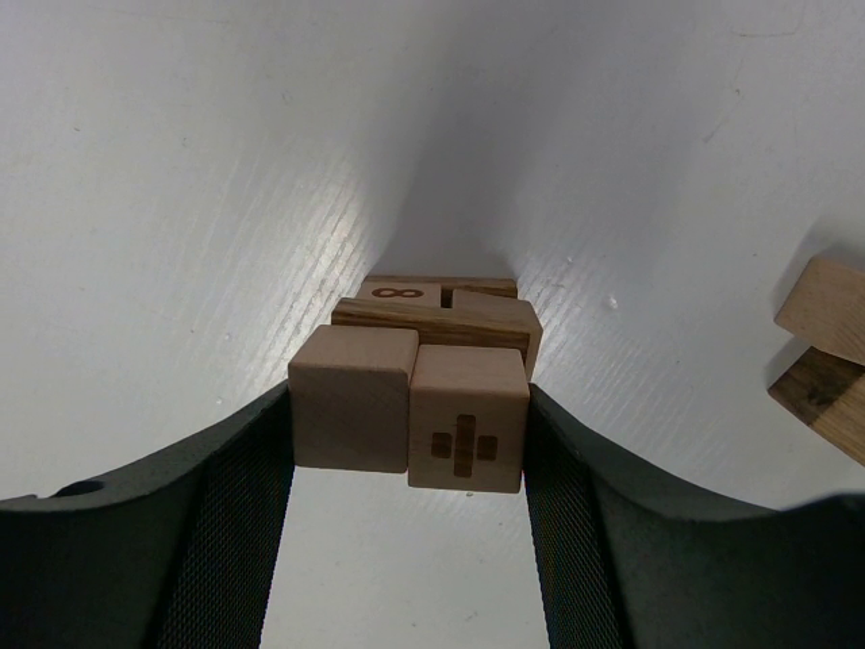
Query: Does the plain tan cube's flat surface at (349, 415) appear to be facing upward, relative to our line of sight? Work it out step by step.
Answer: Normal (right, down, forward): (-0.09, 0.34, -0.94)
Result: No.
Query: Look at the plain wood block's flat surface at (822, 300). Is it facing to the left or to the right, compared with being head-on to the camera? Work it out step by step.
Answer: Normal (right, down, forward): (-0.94, -0.30, -0.18)
Result: Left.
